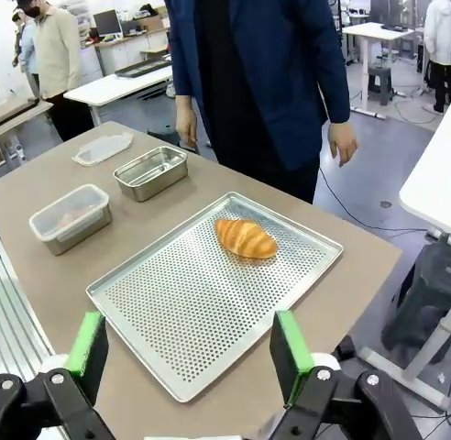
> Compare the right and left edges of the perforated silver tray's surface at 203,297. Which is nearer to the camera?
The right edge
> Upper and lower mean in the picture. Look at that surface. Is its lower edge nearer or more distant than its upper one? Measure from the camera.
Nearer
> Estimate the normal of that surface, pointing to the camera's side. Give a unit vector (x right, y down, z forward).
[-0.10, -0.76, -0.64]
